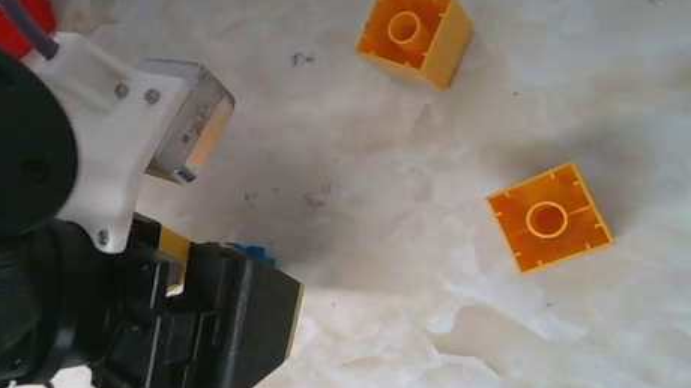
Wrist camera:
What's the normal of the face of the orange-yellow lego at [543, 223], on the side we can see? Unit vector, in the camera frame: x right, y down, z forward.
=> x=-0.40, y=-0.07, z=-0.91
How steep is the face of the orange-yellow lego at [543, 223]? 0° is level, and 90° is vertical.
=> 2°.
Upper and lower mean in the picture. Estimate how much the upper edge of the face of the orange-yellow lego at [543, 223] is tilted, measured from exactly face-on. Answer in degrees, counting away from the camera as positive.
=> 1
